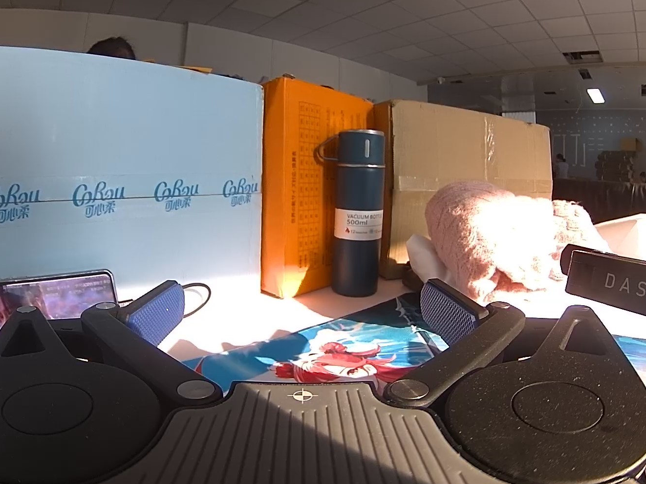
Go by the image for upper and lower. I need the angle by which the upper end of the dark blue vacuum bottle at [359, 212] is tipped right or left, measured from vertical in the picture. 4 deg right.
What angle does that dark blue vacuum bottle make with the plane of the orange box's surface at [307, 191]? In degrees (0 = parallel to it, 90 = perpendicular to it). 3 deg.
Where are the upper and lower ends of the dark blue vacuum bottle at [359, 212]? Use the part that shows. [363, 129] and [352, 296]
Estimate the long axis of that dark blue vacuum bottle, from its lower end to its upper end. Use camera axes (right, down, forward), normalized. (0.05, -0.98, -0.19)
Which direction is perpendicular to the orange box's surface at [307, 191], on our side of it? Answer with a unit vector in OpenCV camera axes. (0.73, 0.12, -0.68)
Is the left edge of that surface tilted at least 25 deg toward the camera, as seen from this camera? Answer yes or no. Yes.
